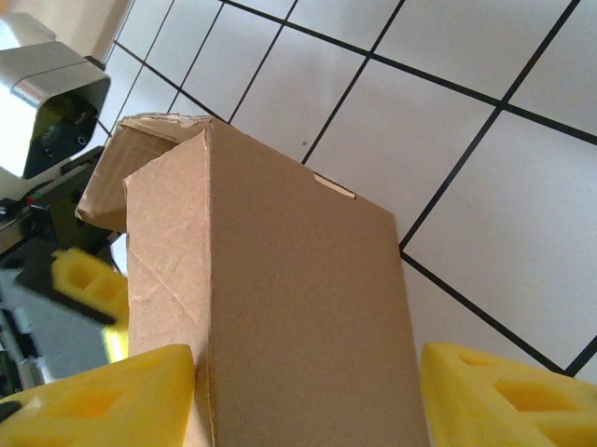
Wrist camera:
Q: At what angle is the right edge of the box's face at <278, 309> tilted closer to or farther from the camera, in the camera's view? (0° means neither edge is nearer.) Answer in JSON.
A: {"direction": "farther", "degrees": 51}
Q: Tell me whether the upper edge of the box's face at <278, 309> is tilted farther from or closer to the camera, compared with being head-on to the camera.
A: farther
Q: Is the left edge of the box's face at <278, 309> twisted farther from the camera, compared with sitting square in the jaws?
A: nope
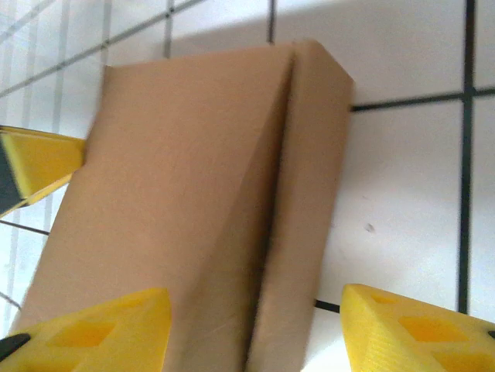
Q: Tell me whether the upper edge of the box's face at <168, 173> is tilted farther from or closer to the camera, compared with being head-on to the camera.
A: farther
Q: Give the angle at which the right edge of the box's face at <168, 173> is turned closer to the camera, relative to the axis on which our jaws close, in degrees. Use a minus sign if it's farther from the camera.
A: 32
